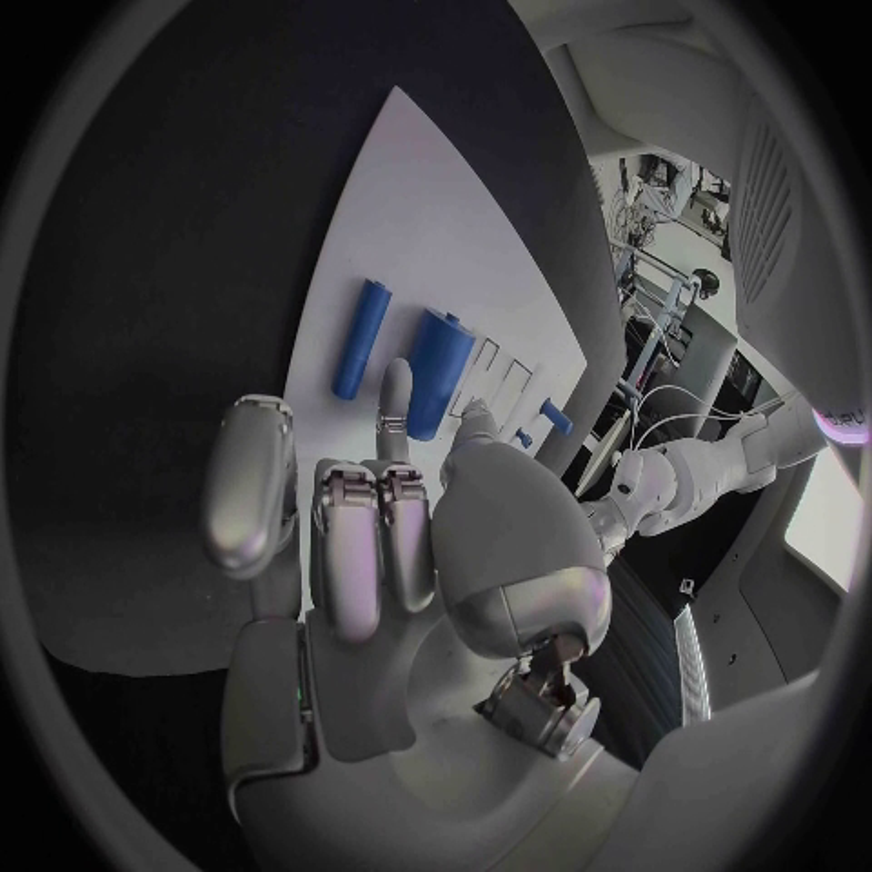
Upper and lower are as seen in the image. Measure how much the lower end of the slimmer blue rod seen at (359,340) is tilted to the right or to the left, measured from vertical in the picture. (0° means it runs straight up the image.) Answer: left by 19°
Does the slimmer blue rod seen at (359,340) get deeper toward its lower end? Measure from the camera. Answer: yes
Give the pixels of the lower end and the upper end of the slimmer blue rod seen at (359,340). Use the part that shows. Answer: (340,399) and (380,283)
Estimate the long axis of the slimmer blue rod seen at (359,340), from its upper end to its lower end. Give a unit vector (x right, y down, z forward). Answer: (-0.46, 0.83, 0.32)
